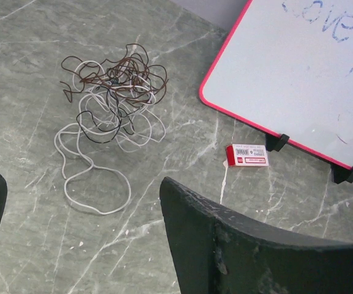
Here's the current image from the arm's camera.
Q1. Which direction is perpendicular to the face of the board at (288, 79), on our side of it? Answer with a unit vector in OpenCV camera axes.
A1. [0.19, 0.34, -0.92]

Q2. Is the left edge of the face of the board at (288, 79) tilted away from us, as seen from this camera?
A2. no

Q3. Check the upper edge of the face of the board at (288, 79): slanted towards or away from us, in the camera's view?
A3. towards us

